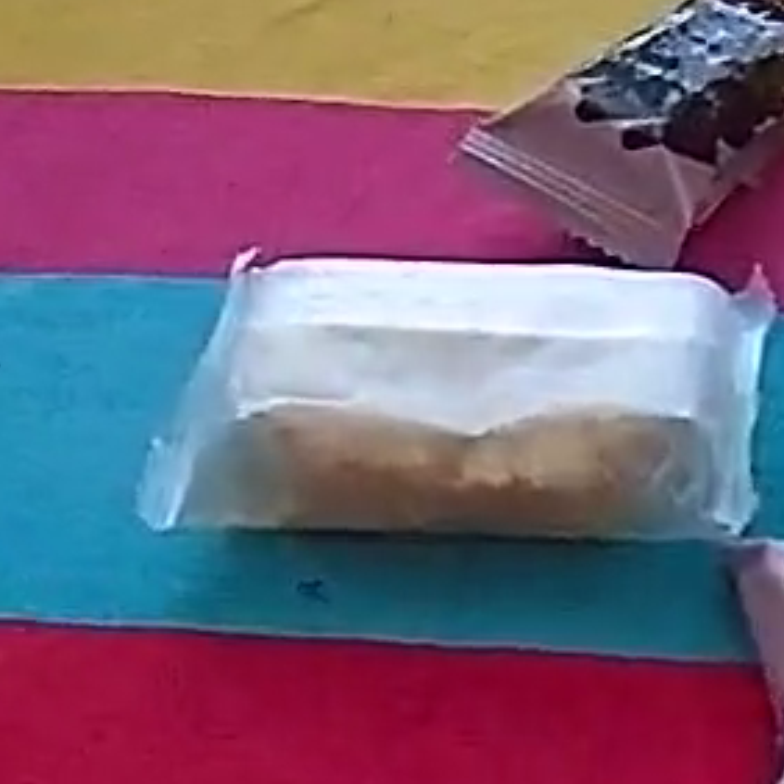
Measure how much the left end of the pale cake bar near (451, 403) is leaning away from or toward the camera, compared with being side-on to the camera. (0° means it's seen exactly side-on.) 7 degrees away from the camera
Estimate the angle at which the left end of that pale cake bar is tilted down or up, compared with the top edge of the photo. 2 degrees up
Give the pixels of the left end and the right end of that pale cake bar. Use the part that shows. (139, 393) and (765, 416)
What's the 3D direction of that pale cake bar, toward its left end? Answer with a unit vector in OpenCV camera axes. [-0.99, -0.04, 0.16]
